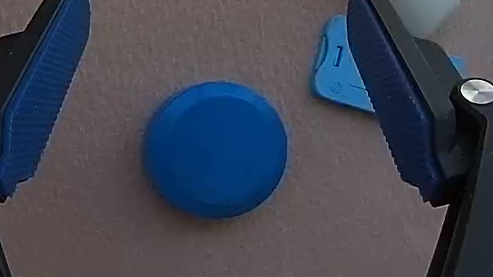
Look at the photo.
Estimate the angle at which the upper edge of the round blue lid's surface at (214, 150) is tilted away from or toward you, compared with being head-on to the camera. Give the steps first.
Normal (right, down, forward): [0.41, 0.01, -0.91]
Result: Toward by 3 degrees.
